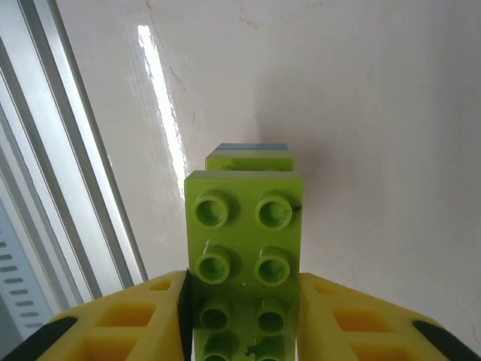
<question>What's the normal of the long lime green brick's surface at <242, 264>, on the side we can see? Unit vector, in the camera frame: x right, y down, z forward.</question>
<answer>x=-0.06, y=0.16, z=-0.98</answer>
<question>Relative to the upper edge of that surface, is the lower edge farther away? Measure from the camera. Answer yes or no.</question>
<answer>Yes.</answer>
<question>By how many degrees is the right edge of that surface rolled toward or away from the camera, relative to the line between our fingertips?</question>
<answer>3° toward.</answer>
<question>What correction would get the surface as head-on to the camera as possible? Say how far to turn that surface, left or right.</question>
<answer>Turn it 4° right.</answer>
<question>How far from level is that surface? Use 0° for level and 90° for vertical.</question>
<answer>8°.</answer>
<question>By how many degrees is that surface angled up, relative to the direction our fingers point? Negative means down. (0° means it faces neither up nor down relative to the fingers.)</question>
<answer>17</answer>
